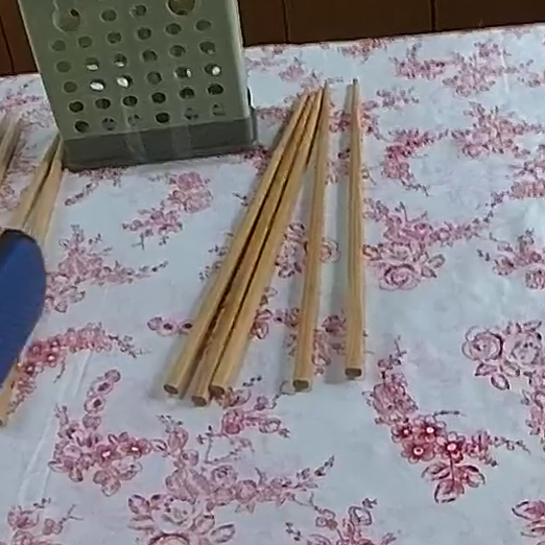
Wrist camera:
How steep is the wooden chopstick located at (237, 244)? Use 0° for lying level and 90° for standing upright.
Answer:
0°
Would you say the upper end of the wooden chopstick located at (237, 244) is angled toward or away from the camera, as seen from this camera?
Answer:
away
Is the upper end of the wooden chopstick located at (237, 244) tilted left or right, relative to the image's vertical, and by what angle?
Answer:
24° right
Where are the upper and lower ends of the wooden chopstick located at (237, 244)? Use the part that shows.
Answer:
(303, 93) and (170, 394)
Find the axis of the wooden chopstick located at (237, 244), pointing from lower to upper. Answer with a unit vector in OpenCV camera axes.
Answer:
(0.25, -0.69, 0.68)
